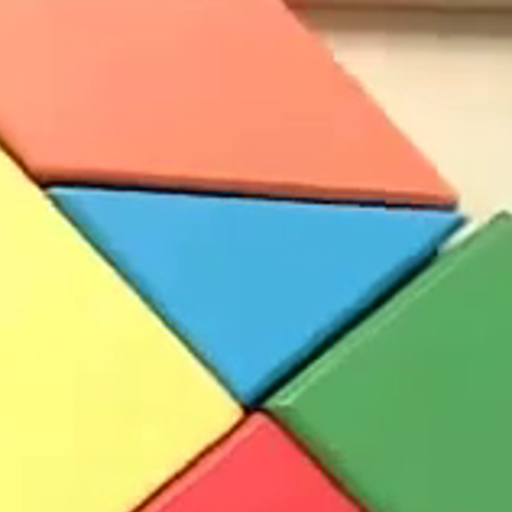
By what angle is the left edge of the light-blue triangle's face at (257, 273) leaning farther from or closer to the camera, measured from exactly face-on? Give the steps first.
Normal (right, down, forward): (0.24, -0.32, -0.92)
Result: Closer by 15°.
